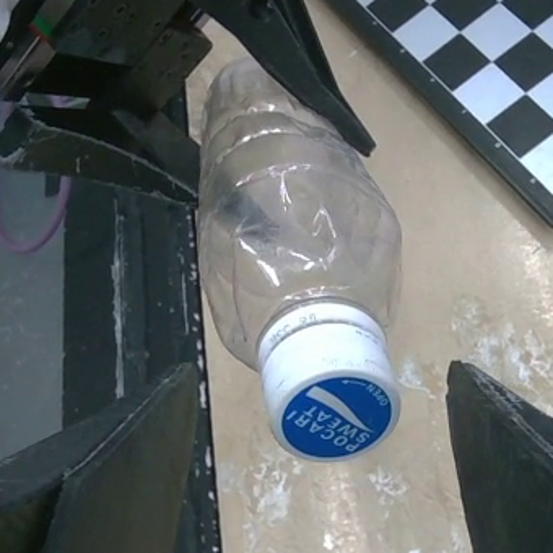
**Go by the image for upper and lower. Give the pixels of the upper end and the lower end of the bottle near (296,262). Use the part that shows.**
(245,58) and (346,458)

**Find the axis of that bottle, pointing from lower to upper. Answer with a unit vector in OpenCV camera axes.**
x=-0.15, y=-0.70, z=0.69

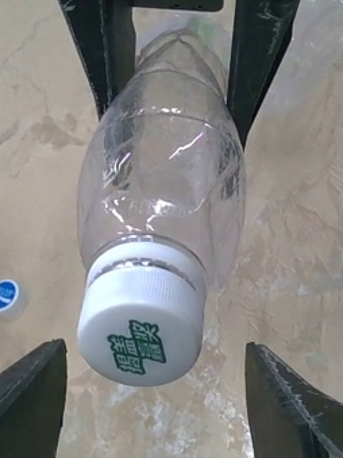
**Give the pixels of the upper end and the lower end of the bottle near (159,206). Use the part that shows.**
(189,16) and (131,384)

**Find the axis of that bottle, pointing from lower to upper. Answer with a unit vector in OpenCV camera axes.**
x=0.10, y=-0.78, z=0.62

